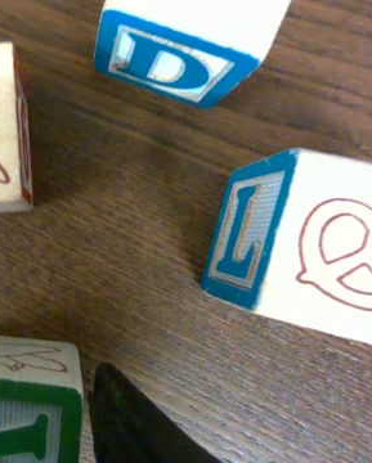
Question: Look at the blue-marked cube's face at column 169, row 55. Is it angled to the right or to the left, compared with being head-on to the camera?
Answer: Left.

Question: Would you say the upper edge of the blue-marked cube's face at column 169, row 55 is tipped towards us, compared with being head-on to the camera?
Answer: Yep.

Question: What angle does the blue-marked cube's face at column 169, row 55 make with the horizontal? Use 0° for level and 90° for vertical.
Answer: 86 deg.

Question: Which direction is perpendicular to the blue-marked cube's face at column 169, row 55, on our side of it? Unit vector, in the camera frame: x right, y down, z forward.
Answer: [-0.34, 0.92, -0.18]

